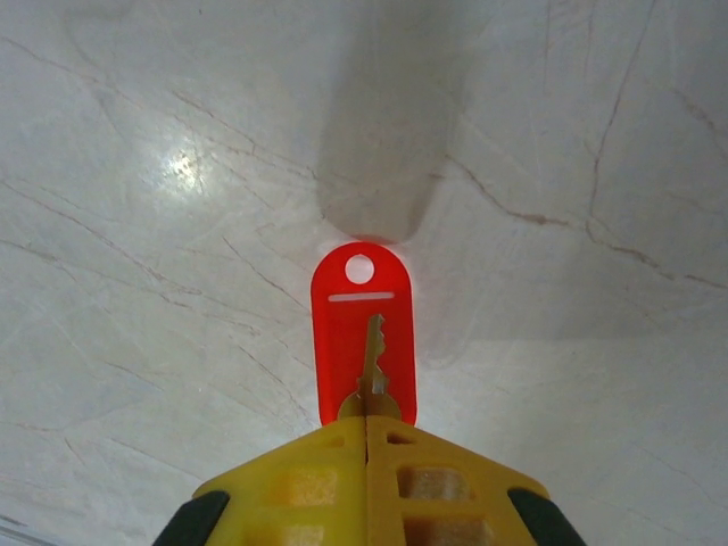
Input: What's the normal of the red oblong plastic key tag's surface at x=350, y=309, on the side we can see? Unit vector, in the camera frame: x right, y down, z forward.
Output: x=-0.03, y=0.32, z=-0.95
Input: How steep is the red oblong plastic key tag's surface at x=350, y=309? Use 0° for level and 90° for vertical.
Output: 15 degrees.
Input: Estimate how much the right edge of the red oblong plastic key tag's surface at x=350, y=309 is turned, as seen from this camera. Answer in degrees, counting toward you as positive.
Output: 4
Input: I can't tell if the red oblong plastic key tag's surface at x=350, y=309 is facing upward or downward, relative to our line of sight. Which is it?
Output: Down.
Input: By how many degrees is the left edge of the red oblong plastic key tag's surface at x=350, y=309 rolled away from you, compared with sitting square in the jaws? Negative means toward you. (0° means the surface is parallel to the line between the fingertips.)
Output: 2
